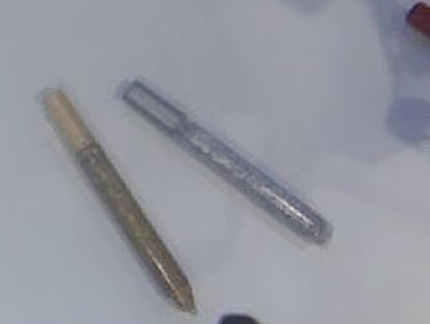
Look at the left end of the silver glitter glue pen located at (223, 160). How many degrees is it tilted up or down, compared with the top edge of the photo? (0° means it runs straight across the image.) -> 37 degrees up
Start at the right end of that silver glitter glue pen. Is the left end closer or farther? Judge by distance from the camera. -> closer
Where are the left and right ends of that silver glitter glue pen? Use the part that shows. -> (123, 85) and (329, 239)
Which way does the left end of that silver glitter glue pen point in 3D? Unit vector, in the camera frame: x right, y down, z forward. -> x=-0.78, y=-0.60, z=-0.18
